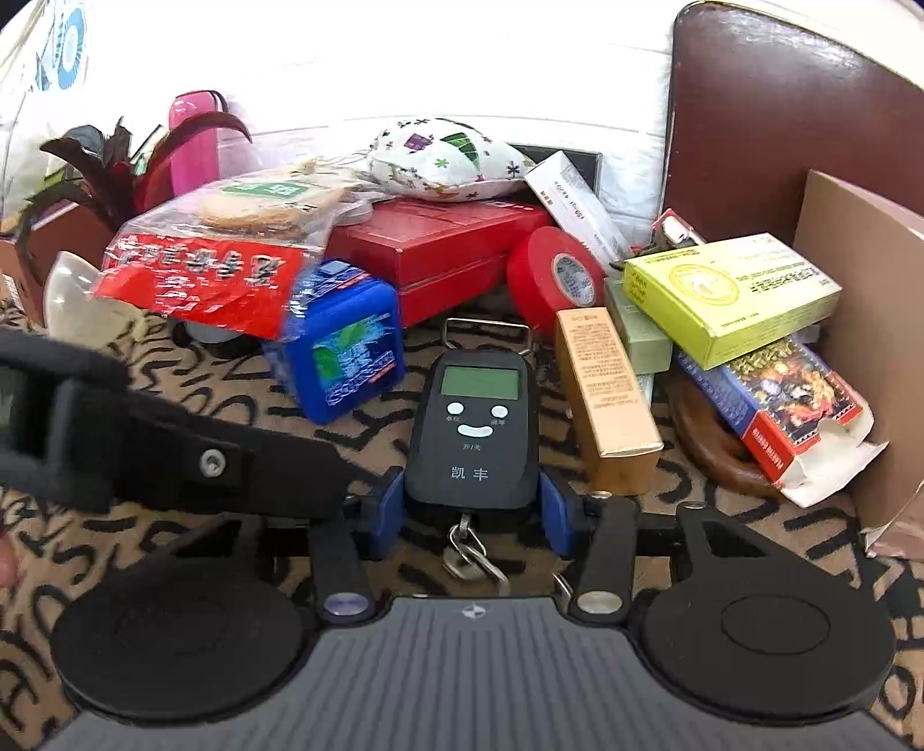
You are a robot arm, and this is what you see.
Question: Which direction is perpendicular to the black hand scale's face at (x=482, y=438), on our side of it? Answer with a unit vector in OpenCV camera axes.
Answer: x=-0.07, y=-0.71, z=-0.70

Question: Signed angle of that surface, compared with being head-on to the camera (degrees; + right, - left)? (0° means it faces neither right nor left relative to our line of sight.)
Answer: -3

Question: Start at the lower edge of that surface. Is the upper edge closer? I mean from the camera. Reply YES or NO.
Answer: NO

